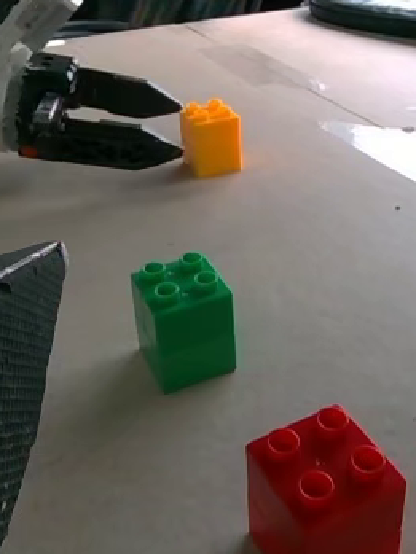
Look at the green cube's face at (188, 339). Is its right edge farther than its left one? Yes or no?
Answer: Yes
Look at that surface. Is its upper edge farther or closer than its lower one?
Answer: Closer
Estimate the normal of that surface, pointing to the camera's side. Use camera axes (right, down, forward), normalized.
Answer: (0.34, 0.44, -0.83)
